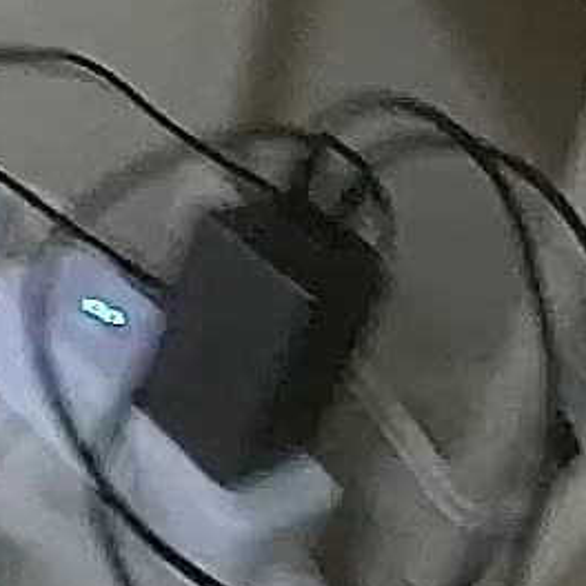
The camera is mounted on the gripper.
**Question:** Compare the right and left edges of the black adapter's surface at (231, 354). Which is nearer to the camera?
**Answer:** Right.

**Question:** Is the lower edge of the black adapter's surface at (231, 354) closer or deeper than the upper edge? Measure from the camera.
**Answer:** Deeper.

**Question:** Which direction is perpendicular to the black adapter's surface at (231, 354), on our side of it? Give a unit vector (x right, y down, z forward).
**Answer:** x=-0.58, y=0.23, z=-0.78

